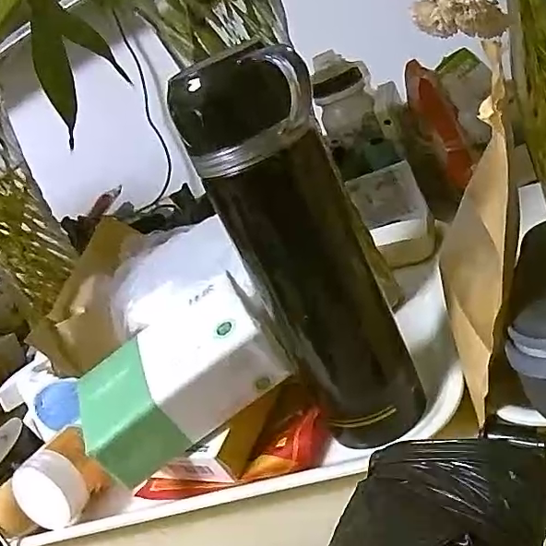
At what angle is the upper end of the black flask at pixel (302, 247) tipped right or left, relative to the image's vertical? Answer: 25 degrees left.
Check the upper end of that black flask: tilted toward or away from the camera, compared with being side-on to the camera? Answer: Toward.
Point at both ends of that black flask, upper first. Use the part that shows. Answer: (214, 55) and (391, 441)
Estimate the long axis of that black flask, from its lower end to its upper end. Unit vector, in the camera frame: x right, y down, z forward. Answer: [-0.41, -0.81, -0.42]
